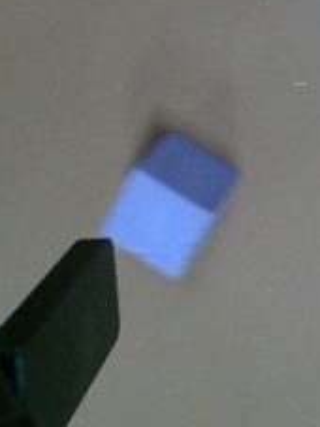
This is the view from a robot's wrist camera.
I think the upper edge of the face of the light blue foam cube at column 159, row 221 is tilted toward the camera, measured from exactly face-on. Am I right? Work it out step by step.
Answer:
Normal (right, down, forward): [-0.39, 0.47, -0.79]
Result: yes
